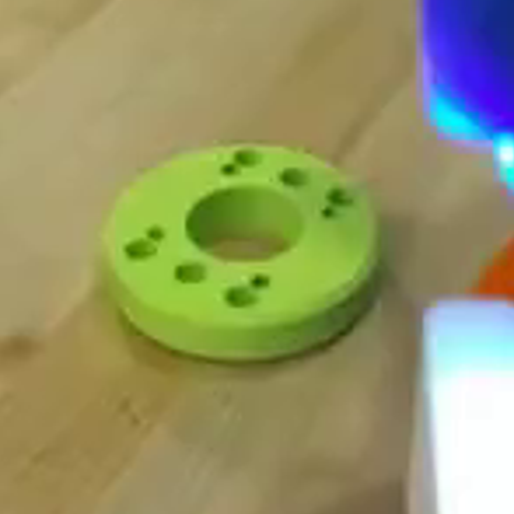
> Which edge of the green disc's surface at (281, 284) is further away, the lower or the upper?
The upper edge
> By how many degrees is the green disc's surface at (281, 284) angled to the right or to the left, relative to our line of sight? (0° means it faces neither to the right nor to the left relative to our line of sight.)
0 deg
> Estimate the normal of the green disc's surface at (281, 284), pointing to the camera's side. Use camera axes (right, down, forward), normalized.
[-0.01, -0.74, -0.68]
